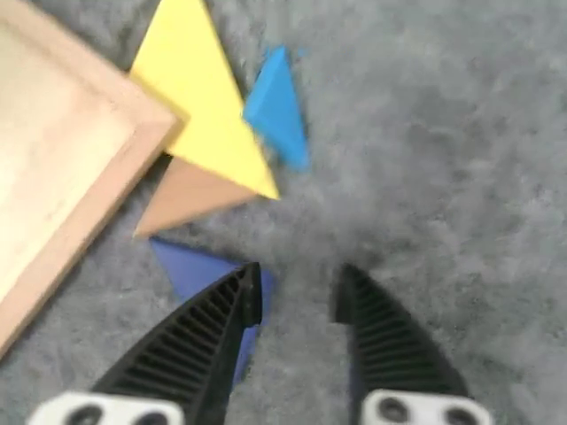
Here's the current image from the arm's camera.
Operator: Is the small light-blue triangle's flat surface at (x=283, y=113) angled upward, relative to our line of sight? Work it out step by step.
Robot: Normal (right, down, forward): (0.70, -0.08, -0.71)
Result: yes
